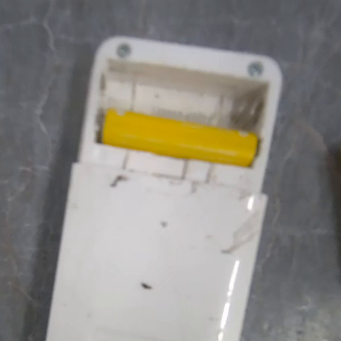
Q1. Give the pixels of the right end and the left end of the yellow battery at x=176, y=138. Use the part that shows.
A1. x=256, y=152 and x=102, y=125

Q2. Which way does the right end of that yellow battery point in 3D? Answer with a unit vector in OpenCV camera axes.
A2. x=0.98, y=0.20, z=0.04

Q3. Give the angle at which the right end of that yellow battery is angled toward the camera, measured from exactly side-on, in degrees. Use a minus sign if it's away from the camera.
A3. -2

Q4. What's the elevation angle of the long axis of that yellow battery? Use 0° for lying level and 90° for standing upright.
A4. 3 degrees

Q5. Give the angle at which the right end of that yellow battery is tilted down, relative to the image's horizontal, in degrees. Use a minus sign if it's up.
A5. 10

